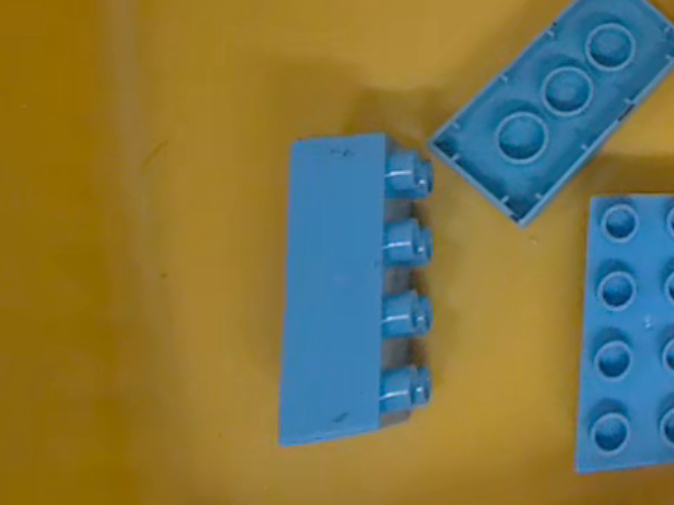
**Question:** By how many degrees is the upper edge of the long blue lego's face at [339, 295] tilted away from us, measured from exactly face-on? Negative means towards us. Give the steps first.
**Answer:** Normal (right, down, forward): [-0.23, -0.10, -0.97]
Result: 4

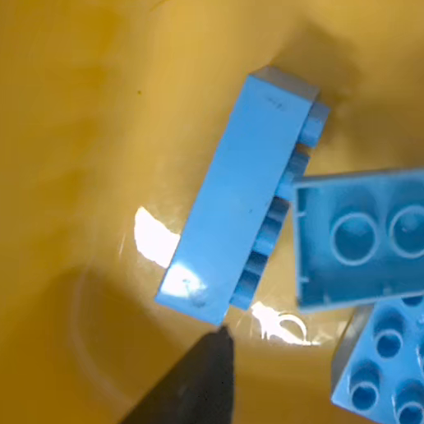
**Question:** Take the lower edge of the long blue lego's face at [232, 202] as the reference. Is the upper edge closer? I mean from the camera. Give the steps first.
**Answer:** Normal (right, down, forward): [-0.26, 0.28, -0.92]
Result: yes

